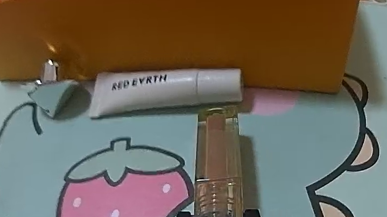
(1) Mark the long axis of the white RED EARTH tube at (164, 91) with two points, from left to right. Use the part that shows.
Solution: (87, 95) and (242, 88)
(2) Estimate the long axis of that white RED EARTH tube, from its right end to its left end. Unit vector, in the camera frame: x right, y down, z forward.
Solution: [-0.97, 0.03, 0.25]
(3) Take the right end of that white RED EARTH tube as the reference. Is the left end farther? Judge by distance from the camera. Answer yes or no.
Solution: Yes
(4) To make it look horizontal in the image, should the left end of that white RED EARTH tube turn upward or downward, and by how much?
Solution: Turn it upward by 3°
